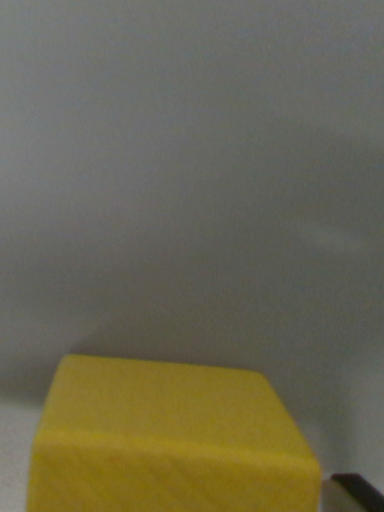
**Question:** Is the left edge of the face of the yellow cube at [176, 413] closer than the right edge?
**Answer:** yes

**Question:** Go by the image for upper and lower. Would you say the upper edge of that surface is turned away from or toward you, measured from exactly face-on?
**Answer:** away from me

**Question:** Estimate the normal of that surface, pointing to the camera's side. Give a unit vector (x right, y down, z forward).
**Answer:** [0.11, -0.98, -0.15]

